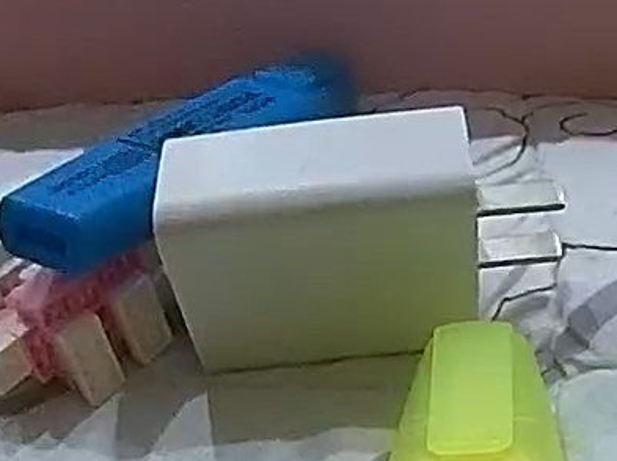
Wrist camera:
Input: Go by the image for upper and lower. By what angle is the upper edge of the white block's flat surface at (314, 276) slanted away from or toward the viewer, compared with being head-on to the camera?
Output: 39 degrees toward.
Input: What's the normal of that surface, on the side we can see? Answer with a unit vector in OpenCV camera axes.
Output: (-0.03, 0.59, -0.80)
